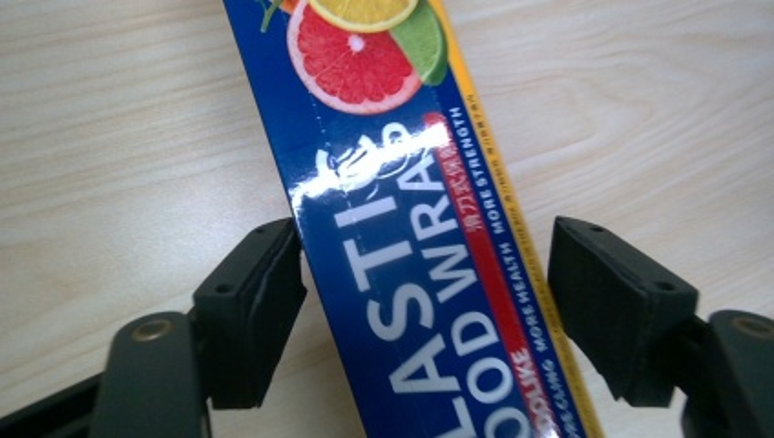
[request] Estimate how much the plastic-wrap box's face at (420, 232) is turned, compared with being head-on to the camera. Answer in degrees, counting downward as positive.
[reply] -3
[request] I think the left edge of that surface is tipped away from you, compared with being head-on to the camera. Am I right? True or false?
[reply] False
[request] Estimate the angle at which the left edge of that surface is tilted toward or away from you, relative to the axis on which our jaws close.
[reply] 6 degrees toward me
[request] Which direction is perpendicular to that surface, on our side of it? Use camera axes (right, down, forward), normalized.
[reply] [0.10, -0.09, -0.99]
